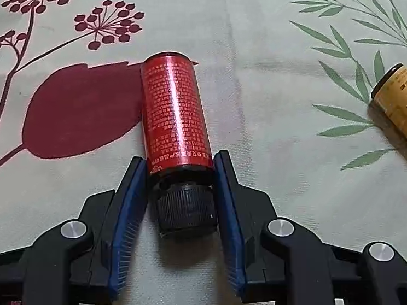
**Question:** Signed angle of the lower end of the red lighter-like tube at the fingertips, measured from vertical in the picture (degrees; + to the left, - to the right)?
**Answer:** -8

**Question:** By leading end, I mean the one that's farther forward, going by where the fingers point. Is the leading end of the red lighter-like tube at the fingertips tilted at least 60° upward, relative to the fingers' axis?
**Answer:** No.

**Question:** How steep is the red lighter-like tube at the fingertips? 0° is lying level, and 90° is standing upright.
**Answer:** 2°.

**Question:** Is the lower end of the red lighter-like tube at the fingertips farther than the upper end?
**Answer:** No.

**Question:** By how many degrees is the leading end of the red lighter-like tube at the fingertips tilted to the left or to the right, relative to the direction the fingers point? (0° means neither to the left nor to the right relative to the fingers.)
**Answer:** Left by 9°.

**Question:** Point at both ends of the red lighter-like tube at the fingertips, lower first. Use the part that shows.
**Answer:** (190, 236) and (164, 52)

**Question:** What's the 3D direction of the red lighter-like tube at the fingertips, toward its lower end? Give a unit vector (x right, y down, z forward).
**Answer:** [0.16, 0.89, -0.43]

